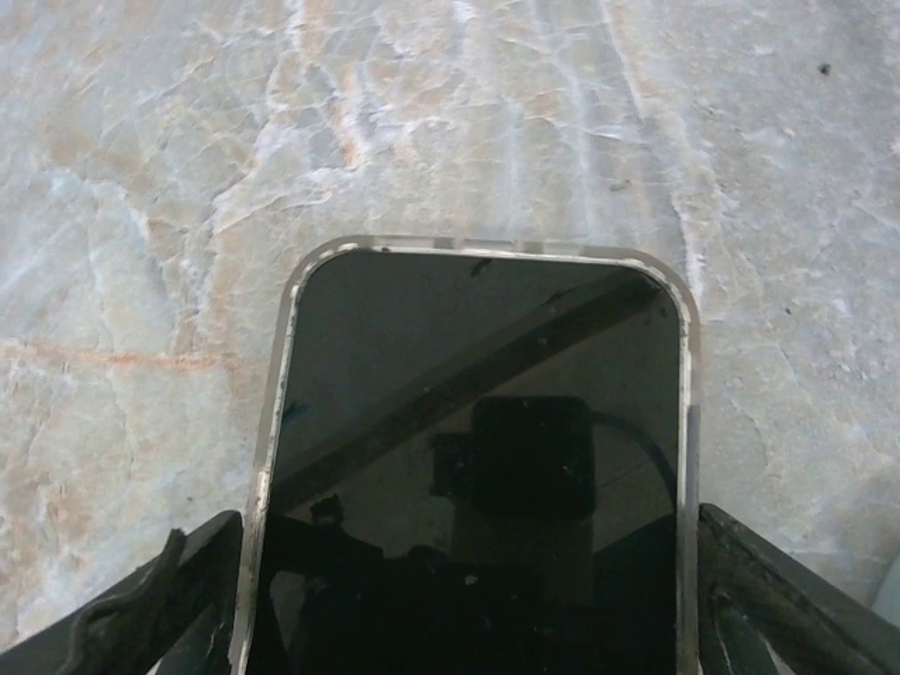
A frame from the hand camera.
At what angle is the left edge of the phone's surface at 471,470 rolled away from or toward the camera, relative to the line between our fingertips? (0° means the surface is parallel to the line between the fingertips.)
5 deg away from the camera
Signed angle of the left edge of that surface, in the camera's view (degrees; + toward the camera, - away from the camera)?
-4
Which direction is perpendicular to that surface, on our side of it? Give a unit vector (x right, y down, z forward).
[-0.11, -0.21, -0.97]
